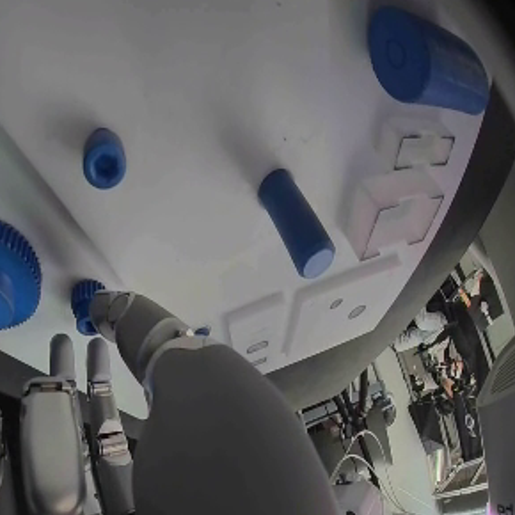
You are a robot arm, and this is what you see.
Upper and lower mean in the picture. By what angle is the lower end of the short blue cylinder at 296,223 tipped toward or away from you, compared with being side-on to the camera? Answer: 34° toward
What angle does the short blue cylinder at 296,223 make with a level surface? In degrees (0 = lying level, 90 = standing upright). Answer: 87°
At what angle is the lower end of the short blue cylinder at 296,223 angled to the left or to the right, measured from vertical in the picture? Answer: 30° right
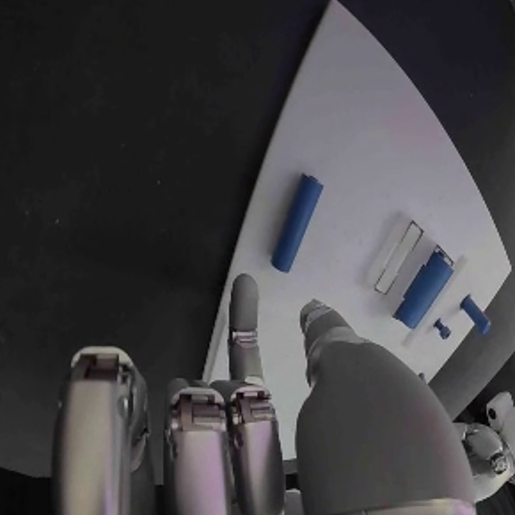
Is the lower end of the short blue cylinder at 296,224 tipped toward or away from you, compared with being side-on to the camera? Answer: Away
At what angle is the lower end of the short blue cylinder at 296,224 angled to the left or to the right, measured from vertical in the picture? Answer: 21° left
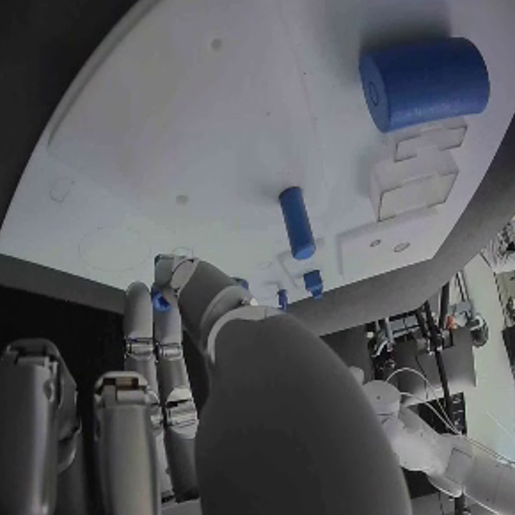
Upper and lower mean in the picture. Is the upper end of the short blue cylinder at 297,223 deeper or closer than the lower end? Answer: Deeper
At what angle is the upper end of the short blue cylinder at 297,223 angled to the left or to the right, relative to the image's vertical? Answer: 14° left
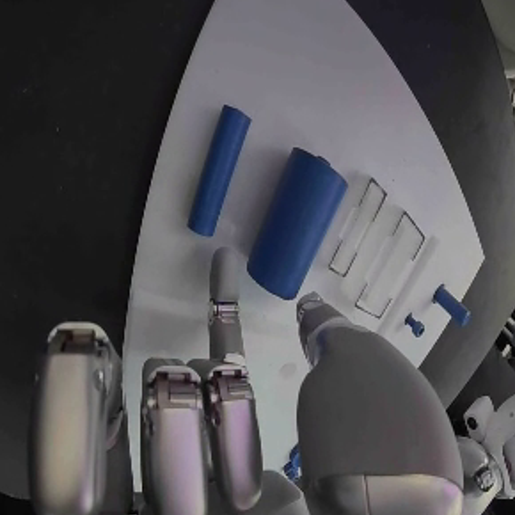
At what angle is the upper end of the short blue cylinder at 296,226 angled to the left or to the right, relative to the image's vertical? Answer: 24° right
